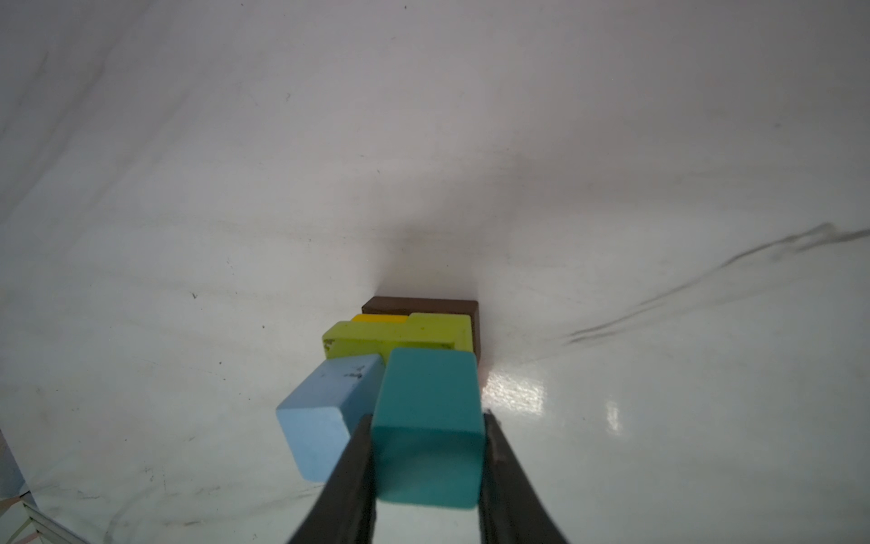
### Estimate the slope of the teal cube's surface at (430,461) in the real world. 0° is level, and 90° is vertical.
16°

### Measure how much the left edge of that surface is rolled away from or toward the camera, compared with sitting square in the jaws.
4° away

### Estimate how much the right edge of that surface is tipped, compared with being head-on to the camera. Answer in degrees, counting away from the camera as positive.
-4

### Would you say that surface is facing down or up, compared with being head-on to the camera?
Down

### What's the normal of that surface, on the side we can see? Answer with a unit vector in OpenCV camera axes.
[-0.03, 0.26, -0.97]

